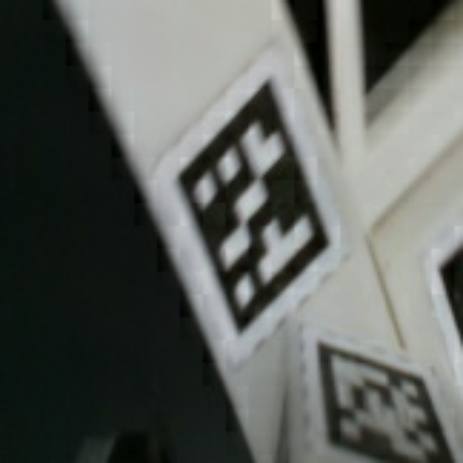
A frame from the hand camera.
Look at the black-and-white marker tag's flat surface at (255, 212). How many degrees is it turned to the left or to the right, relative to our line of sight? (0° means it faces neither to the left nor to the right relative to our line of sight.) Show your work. Normal (right, down, forward): x=-0.10, y=0.26, z=-0.96
Result: left by 3 degrees
